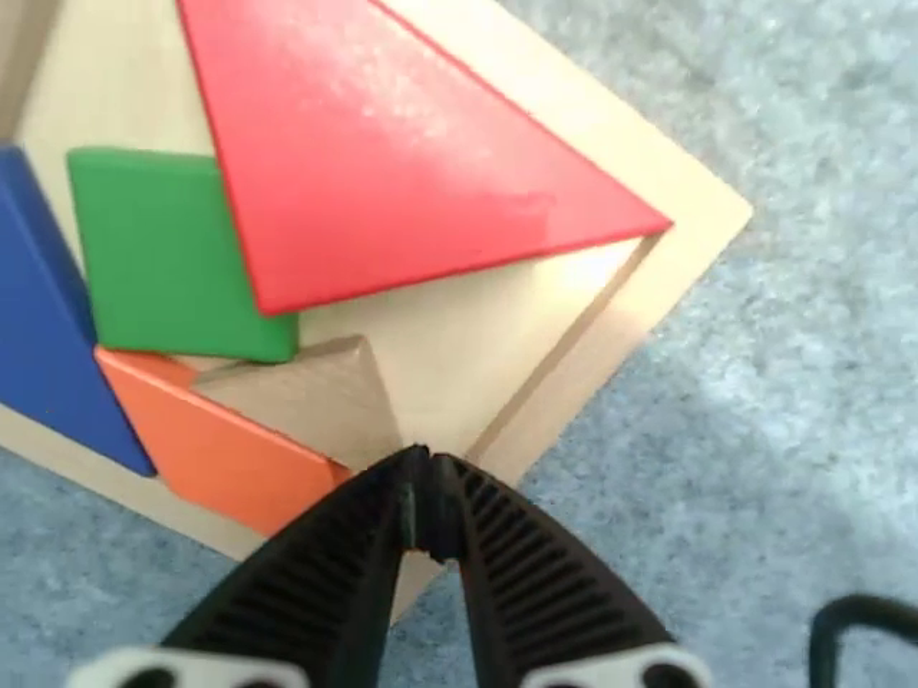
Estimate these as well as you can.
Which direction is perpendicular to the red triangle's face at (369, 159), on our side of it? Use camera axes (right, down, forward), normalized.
x=0.04, y=0.30, z=-0.95
